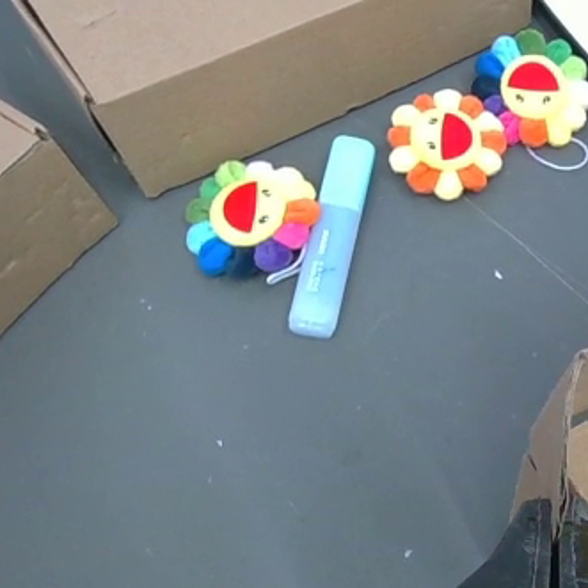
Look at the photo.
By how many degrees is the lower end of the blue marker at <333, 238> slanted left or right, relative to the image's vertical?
13 degrees left

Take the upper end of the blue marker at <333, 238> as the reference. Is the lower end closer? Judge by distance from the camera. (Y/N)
Y

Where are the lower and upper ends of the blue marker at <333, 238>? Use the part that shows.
<312, 336> and <356, 137>

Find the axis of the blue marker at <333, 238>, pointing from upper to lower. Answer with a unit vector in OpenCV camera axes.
[-0.22, 0.89, -0.40]

